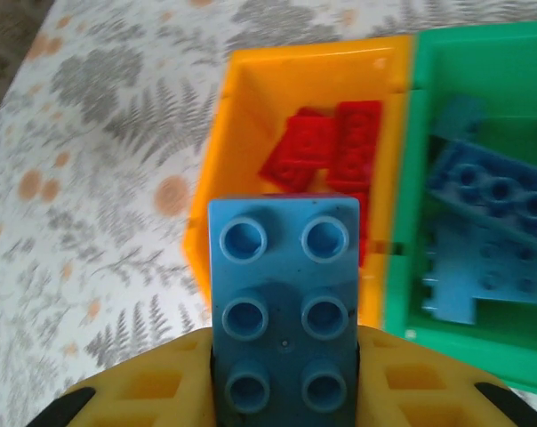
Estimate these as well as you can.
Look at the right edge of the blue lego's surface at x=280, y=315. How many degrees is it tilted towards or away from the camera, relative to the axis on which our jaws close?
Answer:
1 degree towards the camera.
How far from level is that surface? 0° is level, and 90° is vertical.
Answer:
27 degrees.
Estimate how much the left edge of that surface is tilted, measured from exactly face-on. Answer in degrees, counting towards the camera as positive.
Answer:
-1
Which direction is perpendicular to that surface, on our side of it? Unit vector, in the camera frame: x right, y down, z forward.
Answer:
[-0.05, 0.05, -1.00]
